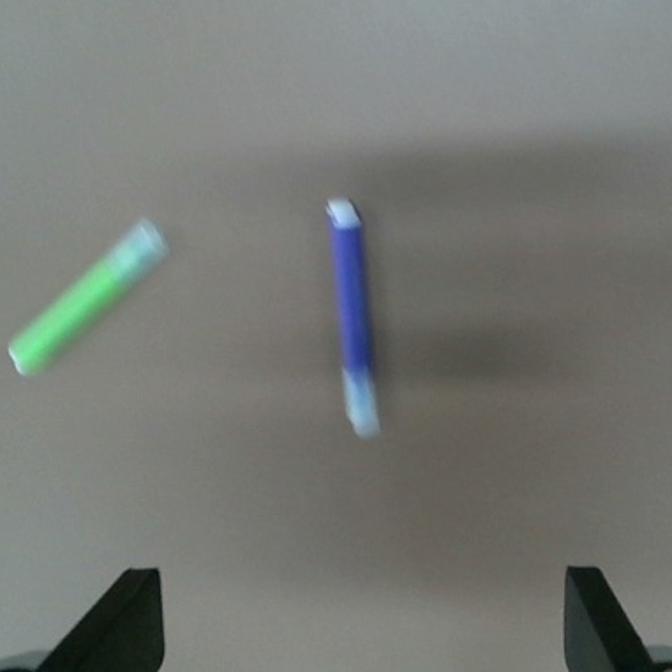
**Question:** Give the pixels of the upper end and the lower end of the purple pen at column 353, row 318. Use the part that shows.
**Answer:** column 344, row 197 and column 362, row 437

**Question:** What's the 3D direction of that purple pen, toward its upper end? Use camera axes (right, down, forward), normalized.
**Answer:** [-0.08, -0.91, -0.41]

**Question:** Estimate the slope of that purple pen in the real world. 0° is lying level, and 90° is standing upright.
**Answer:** 2 degrees.

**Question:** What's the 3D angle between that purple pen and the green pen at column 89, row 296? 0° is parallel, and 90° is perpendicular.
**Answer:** 53 degrees.

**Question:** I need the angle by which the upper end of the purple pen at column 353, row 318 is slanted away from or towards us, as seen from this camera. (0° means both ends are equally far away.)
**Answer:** Towards by 24 degrees.

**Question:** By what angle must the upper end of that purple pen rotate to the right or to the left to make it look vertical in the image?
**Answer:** Turn it right by 4 degrees.

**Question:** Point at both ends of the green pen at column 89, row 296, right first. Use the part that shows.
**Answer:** column 160, row 231 and column 12, row 367

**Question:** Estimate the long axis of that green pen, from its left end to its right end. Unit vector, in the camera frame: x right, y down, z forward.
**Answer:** [0.73, -0.54, -0.41]

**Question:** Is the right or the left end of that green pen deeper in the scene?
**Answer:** Left.

